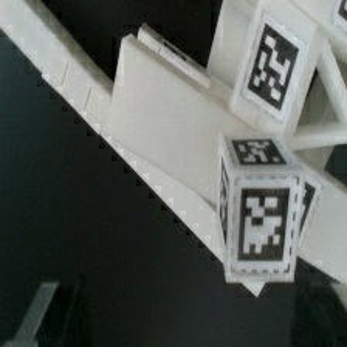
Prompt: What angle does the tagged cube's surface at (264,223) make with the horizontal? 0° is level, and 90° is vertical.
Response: 2 degrees.

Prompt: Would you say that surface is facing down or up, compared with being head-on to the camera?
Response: Down.

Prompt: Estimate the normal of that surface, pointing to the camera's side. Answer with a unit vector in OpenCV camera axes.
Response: (0.00, 0.37, -0.93)

